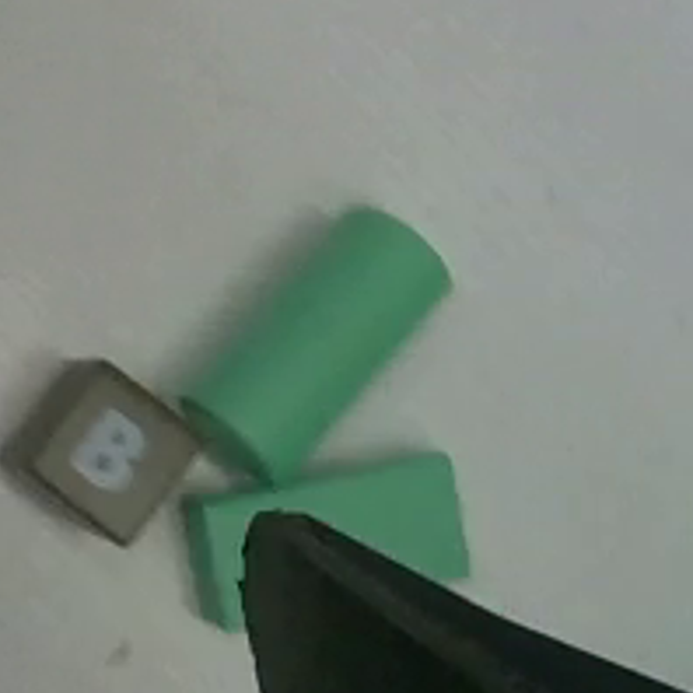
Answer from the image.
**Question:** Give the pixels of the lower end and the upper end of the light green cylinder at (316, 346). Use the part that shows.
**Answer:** (221, 457) and (414, 230)

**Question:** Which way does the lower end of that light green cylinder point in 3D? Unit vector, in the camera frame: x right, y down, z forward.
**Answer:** x=-0.60, y=0.74, z=-0.30

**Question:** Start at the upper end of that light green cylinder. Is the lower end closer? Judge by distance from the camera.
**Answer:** yes

